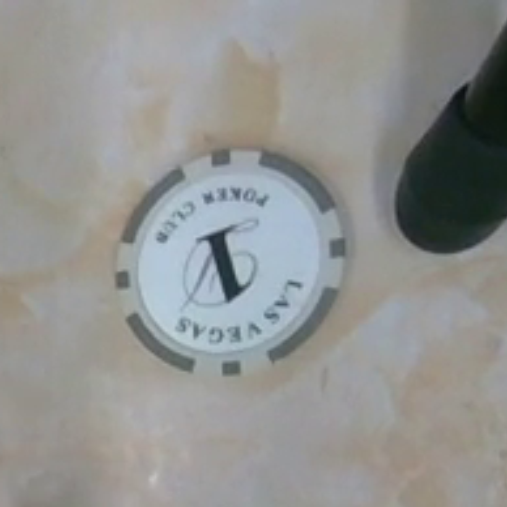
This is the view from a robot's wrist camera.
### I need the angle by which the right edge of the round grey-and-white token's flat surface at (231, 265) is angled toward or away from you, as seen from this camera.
toward by 5 degrees

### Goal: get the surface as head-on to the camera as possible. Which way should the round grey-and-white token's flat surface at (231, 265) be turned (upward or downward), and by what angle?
turn it down by 5 degrees

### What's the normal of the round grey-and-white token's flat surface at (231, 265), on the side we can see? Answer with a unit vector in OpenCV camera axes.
x=-0.07, y=-0.10, z=-0.99

